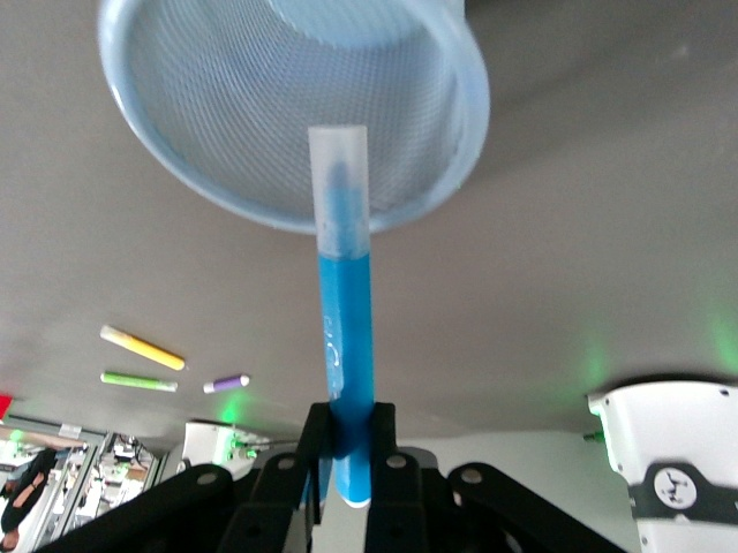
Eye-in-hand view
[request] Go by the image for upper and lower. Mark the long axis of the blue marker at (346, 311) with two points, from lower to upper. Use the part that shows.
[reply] (357, 506) and (337, 126)
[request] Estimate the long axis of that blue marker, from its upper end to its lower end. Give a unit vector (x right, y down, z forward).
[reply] [0.03, 0.92, 0.38]
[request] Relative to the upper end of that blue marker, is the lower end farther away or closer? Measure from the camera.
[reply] Farther away.
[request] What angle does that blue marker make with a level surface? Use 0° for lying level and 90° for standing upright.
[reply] 38 degrees.
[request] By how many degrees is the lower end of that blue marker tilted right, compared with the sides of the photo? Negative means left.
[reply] 3
